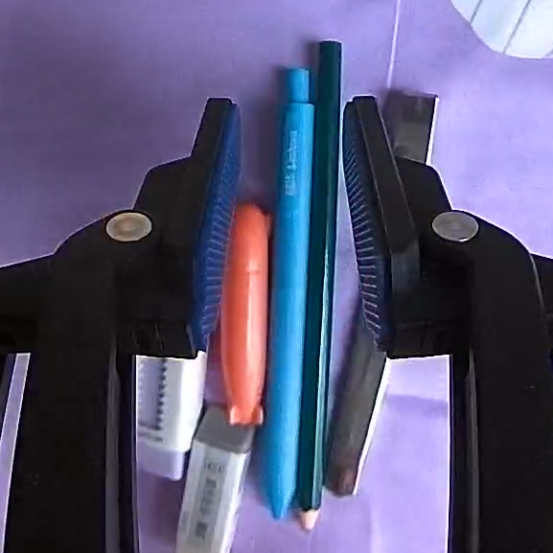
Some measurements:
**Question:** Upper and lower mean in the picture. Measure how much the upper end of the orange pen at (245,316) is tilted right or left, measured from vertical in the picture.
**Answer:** Right by 4 deg

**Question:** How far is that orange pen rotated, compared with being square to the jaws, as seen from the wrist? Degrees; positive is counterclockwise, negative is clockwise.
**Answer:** -5

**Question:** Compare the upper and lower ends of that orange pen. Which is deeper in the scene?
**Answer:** The lower end

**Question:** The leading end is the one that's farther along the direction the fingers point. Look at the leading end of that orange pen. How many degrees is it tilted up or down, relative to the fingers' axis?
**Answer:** Up by 55 deg

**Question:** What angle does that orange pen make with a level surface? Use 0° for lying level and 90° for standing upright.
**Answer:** 3 deg

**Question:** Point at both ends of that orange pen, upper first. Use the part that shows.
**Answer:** (253,202) and (238,428)

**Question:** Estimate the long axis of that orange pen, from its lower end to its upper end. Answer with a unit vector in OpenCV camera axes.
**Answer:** x=0.07, y=-0.98, z=-0.18

